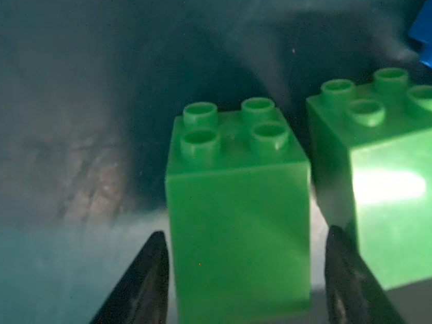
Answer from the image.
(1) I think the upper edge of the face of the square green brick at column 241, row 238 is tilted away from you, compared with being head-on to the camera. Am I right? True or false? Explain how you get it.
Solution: Normal (right, down, forward): [0.00, 0.45, -0.89]
Result: False
